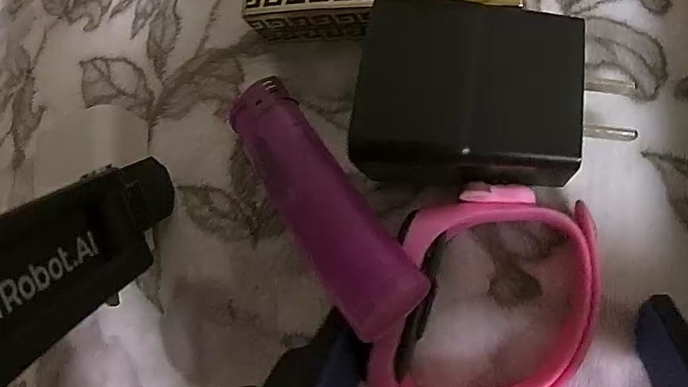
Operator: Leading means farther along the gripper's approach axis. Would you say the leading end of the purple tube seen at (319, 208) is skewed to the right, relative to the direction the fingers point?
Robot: No
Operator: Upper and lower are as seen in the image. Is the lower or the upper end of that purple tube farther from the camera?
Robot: Upper
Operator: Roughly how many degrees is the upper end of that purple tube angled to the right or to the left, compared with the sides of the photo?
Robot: Left by 33°
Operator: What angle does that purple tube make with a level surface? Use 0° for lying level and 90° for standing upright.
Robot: 14°
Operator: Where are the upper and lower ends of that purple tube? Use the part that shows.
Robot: (246, 87) and (400, 324)
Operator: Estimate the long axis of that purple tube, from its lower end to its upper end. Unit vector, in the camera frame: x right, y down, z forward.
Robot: (-0.48, -0.67, 0.57)
